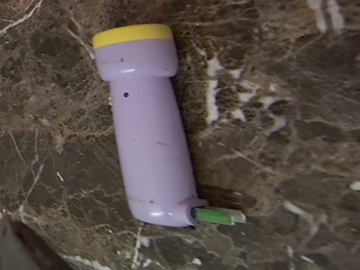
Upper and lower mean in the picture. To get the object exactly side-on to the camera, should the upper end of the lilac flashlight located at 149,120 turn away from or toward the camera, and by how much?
Turn it away from the camera by 2 degrees
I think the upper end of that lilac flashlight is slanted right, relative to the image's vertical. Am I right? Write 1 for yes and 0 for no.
0
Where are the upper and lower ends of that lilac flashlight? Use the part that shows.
133,25 and 166,226
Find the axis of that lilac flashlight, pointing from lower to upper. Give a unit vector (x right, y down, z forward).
x=-0.07, y=-1.00, z=-0.06
